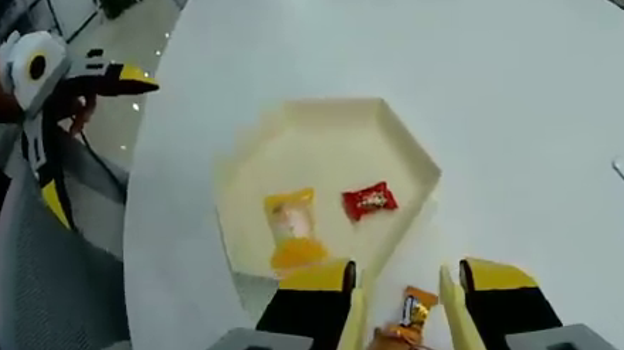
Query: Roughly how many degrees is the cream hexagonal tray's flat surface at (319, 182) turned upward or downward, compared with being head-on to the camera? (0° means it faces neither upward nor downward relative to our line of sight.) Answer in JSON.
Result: {"direction": "up", "degrees": 34}
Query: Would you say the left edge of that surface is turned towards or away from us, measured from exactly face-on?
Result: away
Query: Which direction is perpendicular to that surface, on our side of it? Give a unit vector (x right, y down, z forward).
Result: [-0.24, -0.56, -0.79]
